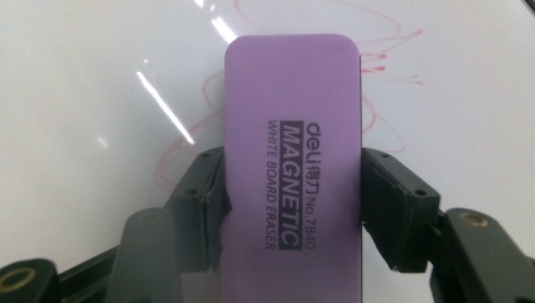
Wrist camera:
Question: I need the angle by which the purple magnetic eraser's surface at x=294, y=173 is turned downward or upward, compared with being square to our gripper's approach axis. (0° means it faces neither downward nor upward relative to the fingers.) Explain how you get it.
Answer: Normal (right, down, forward): [-0.06, 0.01, -1.00]
Fingers: [-0.01, -0.31, 0.95]
Result: 18 deg upward.

